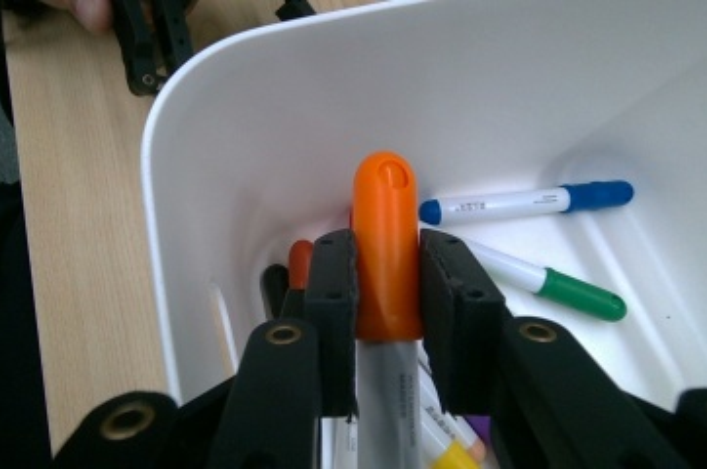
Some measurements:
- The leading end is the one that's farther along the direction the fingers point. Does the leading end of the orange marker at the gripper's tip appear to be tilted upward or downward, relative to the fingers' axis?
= up
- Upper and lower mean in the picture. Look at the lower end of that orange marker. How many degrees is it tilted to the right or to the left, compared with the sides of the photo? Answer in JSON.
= {"direction": "right", "degrees": 1}
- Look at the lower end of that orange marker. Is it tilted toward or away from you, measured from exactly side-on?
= toward
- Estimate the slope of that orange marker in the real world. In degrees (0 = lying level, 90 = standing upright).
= 2°
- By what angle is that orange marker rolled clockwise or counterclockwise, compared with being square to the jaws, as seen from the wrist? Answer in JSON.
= {"direction": "none", "degrees": 0}
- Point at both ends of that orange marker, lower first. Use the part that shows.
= [388, 340] and [385, 153]
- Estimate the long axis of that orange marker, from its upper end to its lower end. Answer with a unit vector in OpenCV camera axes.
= [-0.01, 0.95, -0.31]
